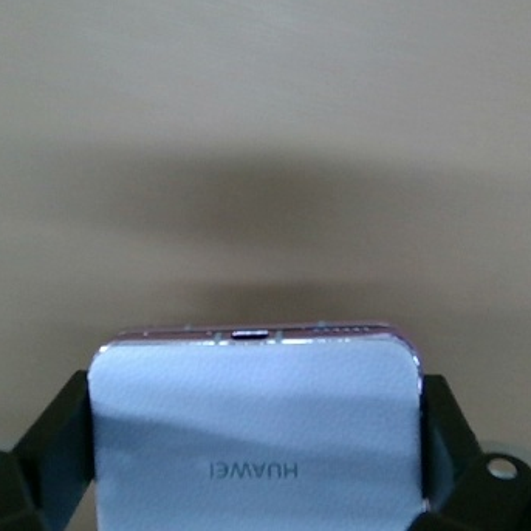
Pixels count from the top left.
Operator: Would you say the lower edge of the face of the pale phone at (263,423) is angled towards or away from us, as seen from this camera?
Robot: Away
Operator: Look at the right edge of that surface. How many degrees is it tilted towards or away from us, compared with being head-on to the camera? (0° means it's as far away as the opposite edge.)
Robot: 8 deg towards
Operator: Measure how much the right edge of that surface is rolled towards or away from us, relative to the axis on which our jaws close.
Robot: 4 deg towards
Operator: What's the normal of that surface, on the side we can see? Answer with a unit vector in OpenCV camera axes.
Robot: (-0.12, 0.16, -0.98)
